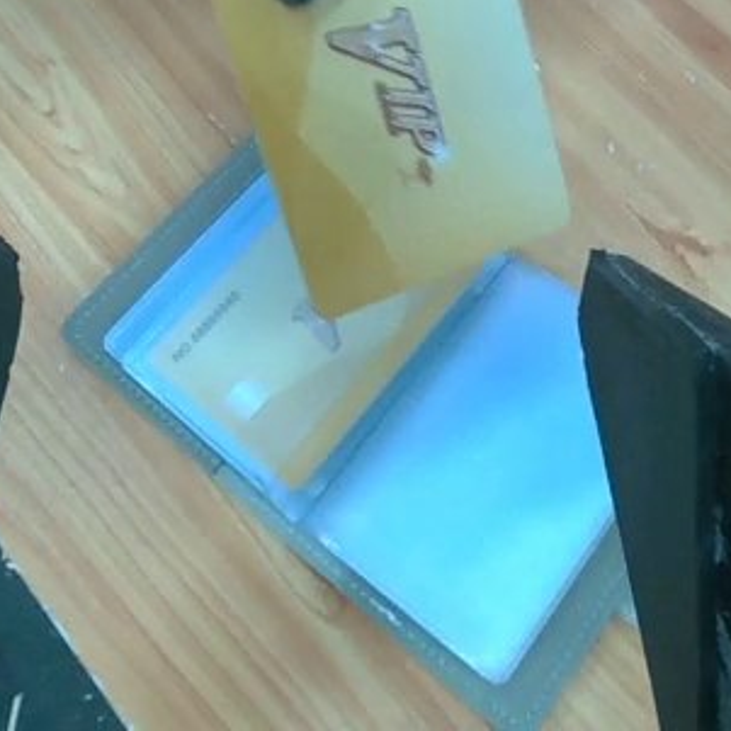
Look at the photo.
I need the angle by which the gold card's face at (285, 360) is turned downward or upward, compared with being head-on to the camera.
14° up

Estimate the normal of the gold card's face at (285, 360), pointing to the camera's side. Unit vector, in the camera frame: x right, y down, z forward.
x=0.11, y=-0.23, z=-0.97

